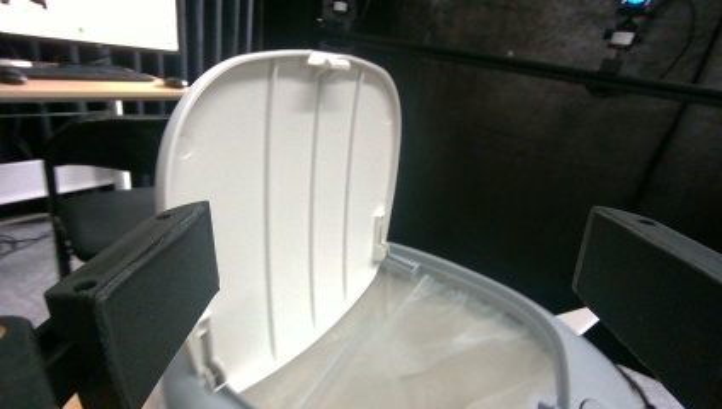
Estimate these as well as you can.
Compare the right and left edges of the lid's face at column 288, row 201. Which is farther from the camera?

right

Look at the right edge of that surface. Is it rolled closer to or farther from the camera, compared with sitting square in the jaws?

farther

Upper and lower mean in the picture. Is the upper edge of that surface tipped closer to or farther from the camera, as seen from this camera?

closer

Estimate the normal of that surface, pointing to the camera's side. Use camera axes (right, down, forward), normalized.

[0.85, 0.24, -0.47]

